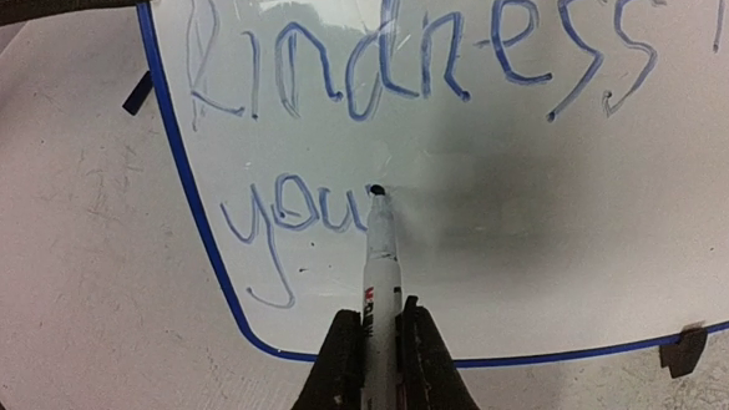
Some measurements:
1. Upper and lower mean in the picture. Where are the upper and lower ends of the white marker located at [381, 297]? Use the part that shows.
[381, 185] and [381, 409]
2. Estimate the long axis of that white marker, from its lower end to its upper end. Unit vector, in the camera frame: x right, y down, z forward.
x=0.04, y=-0.54, z=0.84
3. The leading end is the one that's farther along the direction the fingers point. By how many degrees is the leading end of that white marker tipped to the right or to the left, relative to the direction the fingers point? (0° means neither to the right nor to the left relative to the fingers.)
0 degrees
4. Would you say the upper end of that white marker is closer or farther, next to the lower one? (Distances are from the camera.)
farther
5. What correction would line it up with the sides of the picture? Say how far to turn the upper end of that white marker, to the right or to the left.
0 degrees
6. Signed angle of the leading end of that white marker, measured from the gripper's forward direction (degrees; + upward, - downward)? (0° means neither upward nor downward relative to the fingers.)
-6
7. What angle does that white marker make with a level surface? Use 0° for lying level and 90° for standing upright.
34 degrees
